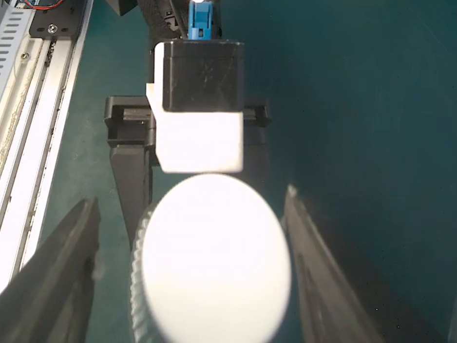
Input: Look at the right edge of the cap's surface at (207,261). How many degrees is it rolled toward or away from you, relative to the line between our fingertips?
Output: toward me by 1°
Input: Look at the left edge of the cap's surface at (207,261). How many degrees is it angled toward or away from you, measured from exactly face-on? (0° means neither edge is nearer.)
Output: toward me by 2°
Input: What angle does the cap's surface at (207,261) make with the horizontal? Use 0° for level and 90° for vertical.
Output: 3°
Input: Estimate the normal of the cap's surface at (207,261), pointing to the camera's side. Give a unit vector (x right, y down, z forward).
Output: x=0.09, y=-0.31, z=-0.95
